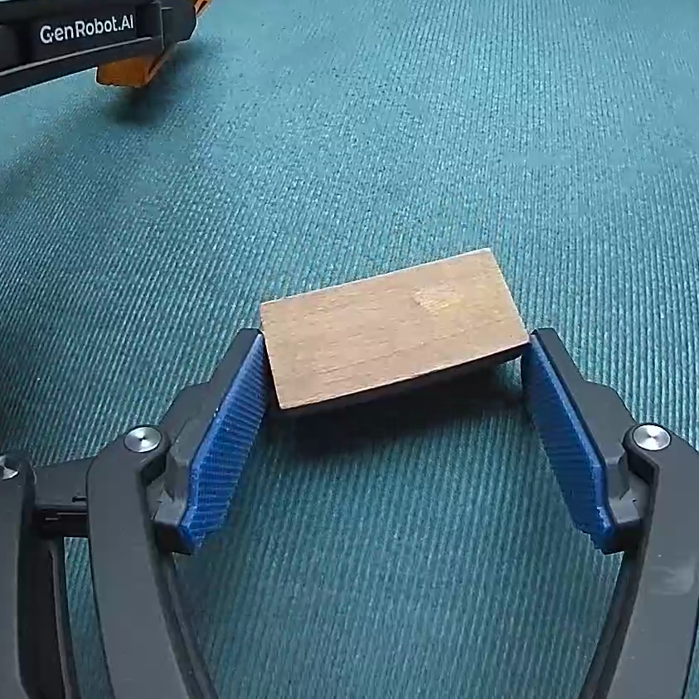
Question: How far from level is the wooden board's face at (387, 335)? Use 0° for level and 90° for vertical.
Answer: 2°

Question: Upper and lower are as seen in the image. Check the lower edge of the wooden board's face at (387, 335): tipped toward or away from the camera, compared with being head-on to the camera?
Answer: Toward

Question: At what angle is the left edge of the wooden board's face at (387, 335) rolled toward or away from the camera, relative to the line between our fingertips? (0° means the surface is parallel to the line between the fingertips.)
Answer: 1° away

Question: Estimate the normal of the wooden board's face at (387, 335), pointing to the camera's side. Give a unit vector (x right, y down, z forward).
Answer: (-0.11, -0.30, -0.95)

